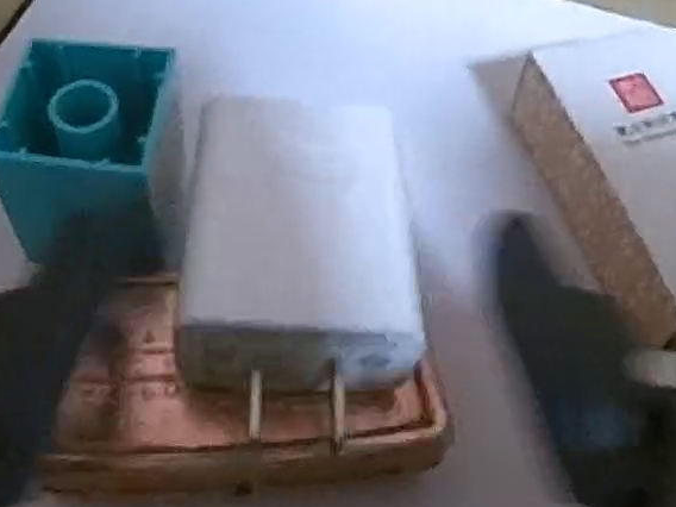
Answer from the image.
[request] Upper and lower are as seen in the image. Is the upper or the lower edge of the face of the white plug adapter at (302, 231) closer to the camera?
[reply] lower
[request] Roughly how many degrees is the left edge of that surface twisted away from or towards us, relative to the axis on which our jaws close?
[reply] towards by 4°
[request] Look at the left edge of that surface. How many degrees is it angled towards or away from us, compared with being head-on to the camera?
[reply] towards by 6°
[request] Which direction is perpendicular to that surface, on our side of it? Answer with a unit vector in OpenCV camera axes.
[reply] [0.12, -0.53, -0.84]
